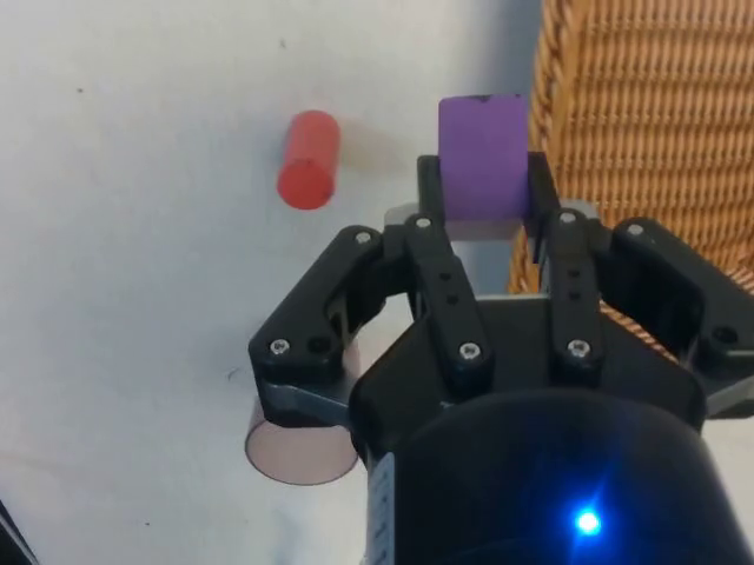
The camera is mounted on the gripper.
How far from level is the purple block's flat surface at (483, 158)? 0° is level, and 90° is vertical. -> 38°
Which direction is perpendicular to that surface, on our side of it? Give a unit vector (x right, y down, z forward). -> [-0.09, 0.00, -1.00]
